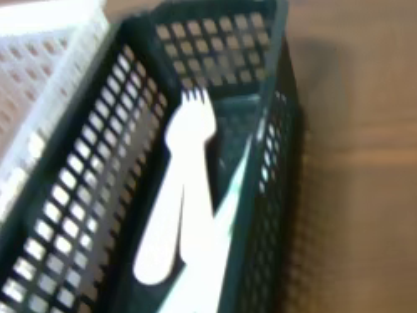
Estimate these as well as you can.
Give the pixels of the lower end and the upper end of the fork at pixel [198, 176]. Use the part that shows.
[192, 263] and [203, 89]
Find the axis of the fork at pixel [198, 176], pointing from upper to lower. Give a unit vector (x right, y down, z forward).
(-0.04, 0.70, -0.71)
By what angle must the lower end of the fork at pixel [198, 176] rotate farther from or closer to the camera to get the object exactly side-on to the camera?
turn it 45° farther from the camera
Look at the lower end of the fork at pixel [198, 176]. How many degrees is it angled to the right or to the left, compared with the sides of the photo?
4° to the left
